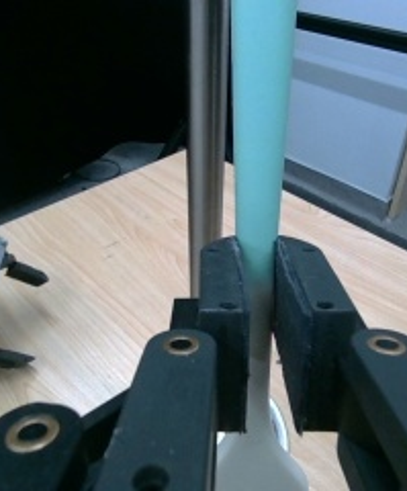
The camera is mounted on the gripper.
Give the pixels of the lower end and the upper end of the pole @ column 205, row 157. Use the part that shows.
column 199, row 297 and column 211, row 0

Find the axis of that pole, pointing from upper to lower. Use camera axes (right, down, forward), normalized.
[-0.03, 0.77, 0.64]

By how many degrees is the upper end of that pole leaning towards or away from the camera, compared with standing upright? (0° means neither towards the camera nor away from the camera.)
1 degree towards

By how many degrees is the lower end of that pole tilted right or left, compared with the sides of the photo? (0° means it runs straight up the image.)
2 degrees left

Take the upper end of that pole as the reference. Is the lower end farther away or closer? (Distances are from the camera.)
Farther away

